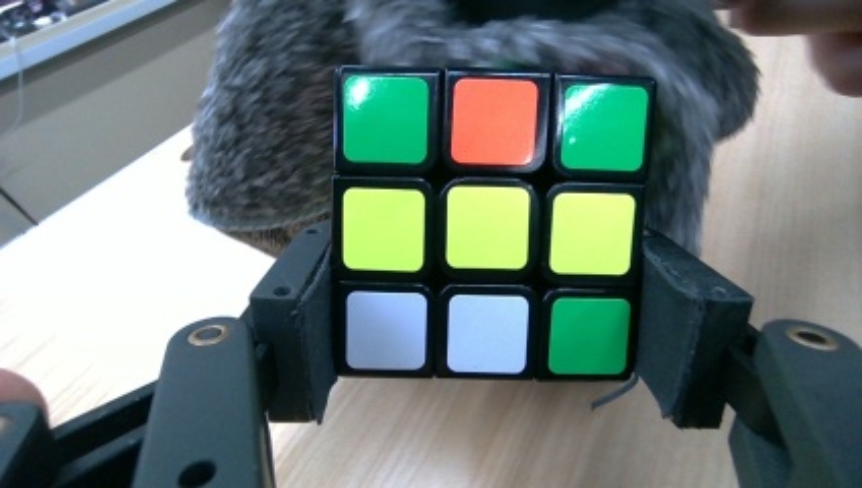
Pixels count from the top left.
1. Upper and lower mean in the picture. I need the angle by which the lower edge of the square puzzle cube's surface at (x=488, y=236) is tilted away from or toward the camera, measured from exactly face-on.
7 deg away from the camera
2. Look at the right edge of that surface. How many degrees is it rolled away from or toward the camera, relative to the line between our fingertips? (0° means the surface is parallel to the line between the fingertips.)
2 deg toward the camera
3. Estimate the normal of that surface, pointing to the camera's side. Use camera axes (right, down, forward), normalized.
(-0.03, 0.14, -0.99)
